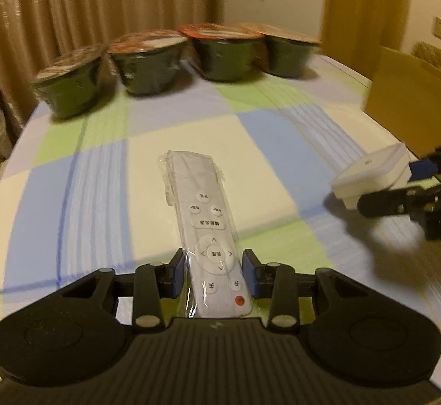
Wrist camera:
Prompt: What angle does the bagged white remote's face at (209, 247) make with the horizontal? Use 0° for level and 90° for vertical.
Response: 11°

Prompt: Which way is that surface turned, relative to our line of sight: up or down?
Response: Up

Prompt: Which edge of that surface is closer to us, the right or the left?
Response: Left

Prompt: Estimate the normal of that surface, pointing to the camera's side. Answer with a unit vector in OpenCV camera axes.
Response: (0.21, -0.60, -0.77)

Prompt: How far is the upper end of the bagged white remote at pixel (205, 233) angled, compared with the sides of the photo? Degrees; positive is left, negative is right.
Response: 11

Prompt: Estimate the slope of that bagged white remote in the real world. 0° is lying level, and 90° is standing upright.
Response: 3°

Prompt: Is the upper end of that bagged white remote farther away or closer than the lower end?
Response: Farther away

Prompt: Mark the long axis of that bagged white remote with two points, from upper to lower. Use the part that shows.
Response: (188, 146) and (223, 320)

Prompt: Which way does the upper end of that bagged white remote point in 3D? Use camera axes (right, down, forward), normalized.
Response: (-0.21, -0.80, 0.56)

